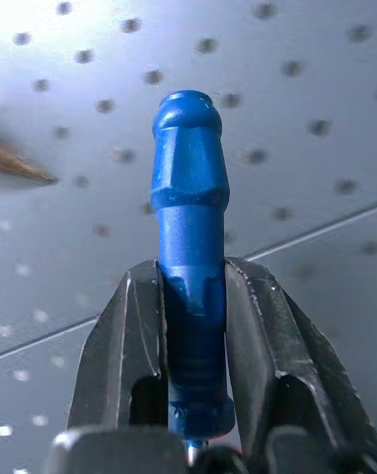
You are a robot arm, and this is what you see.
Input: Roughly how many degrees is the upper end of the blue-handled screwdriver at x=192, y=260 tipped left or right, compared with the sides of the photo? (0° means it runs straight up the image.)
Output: left by 2°
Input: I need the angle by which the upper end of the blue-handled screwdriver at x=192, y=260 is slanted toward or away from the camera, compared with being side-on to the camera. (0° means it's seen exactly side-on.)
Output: away by 3°
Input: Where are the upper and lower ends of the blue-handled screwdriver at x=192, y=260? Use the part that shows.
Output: x=186, y=90 and x=198, y=437
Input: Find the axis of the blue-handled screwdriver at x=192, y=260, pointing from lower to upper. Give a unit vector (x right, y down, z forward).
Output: x=-0.03, y=-0.99, z=0.11
